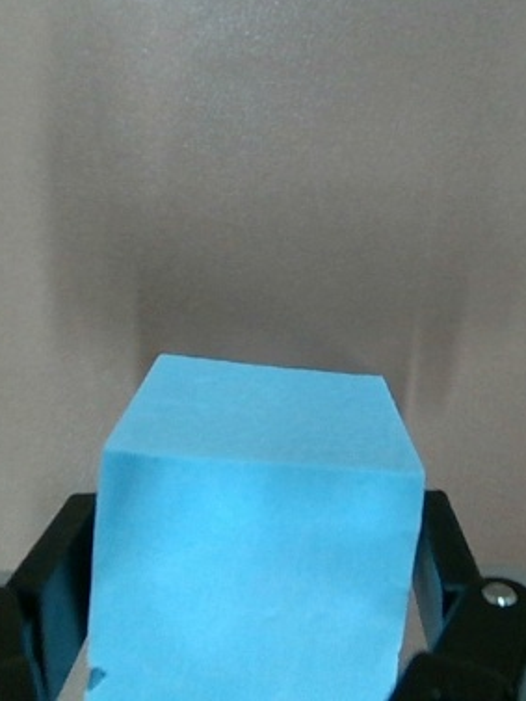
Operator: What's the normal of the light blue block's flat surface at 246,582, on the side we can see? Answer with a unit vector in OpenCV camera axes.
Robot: x=-0.02, y=0.26, z=-0.96
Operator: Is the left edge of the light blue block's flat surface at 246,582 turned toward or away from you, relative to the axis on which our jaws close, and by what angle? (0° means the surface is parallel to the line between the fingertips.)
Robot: 1 degree toward me
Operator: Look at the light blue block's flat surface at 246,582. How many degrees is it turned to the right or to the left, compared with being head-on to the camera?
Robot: 3 degrees to the left
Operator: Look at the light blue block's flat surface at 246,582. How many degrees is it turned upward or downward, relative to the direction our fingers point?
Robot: 1 degree downward
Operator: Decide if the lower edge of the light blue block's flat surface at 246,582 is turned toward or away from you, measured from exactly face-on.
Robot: away from me
